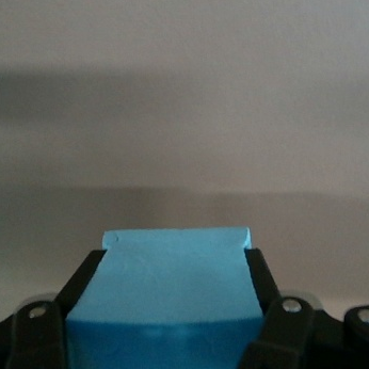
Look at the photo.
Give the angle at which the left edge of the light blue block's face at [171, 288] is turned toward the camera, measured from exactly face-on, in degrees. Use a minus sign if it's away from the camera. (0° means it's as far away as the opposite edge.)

-5

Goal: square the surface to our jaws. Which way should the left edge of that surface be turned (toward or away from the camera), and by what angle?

Turn it 1 degree toward the camera.

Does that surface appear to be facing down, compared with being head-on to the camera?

No.

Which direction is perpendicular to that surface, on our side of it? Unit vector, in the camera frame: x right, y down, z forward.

x=-0.03, y=-0.94, z=-0.33

